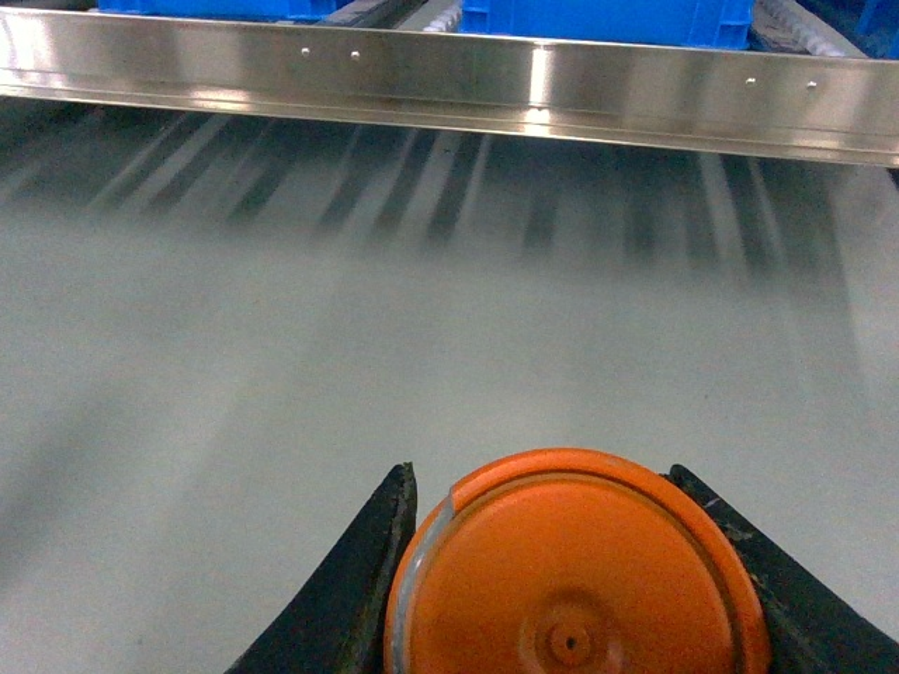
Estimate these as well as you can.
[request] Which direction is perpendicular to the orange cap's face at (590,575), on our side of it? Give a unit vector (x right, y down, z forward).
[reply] (-0.06, -0.45, -0.89)
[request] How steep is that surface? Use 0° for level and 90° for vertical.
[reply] 16°
